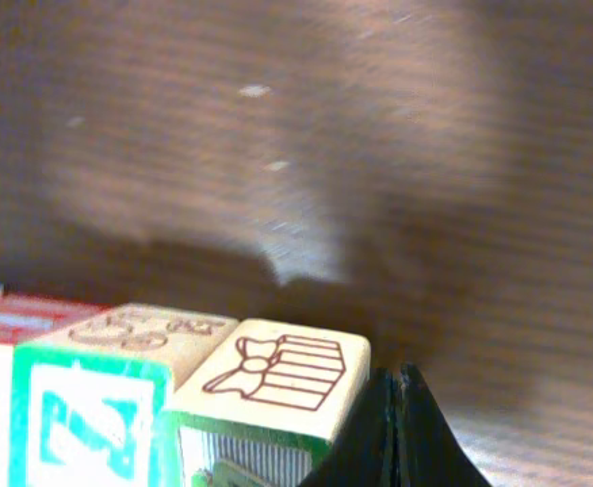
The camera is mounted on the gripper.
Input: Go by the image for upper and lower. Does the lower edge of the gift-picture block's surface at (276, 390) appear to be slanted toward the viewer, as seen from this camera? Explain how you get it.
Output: Normal (right, down, forward): x=0.04, y=-0.95, z=-0.30
Result: Yes.
